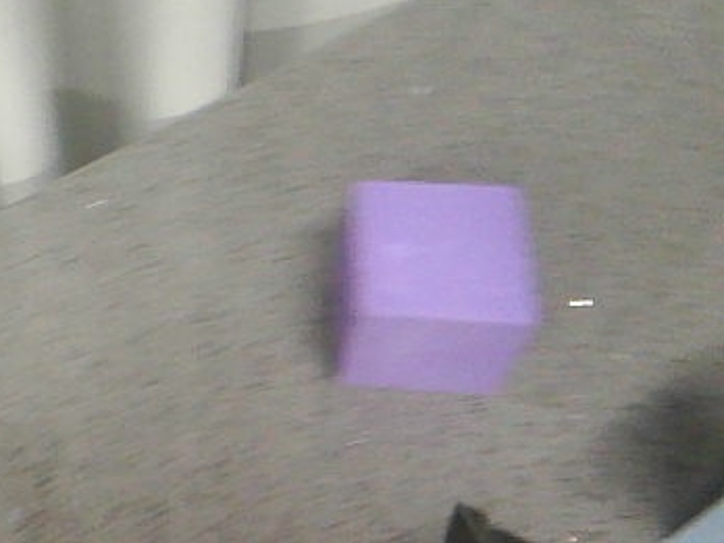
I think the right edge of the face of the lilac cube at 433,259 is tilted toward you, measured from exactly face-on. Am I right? No
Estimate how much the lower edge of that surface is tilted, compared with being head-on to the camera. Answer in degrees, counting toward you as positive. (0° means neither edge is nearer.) 34
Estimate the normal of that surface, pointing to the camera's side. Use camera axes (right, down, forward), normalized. [0.18, -0.53, -0.83]
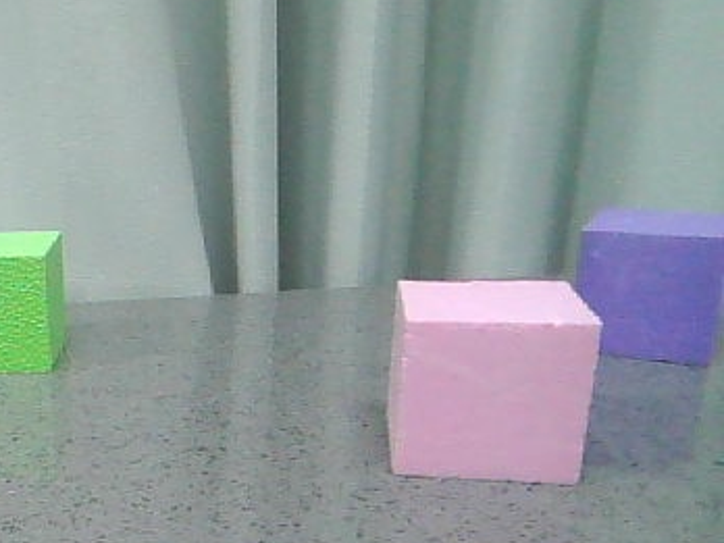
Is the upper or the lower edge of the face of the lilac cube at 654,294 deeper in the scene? Lower
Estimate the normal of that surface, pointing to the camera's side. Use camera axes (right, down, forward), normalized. [-0.32, 0.22, -0.92]
